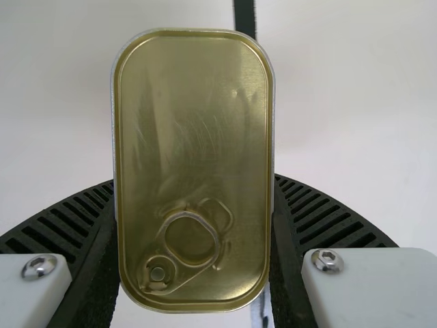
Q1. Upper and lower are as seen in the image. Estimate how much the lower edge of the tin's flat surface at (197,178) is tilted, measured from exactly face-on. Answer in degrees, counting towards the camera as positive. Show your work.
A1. Normal (right, down, forward): x=0.06, y=0.05, z=-1.00
Result: -6

